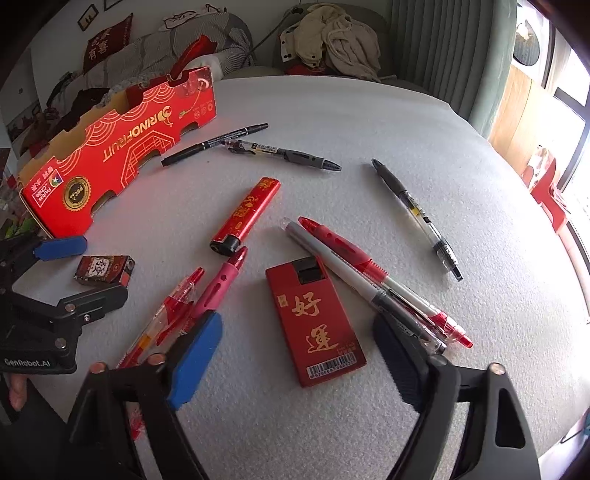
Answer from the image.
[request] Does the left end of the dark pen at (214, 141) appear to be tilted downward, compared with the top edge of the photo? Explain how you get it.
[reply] Ends: left (161, 164); right (268, 124)
Result: yep
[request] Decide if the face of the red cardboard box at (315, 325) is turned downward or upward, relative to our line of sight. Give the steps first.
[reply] Normal (right, down, forward): [0.00, -0.63, -0.78]
Result: up
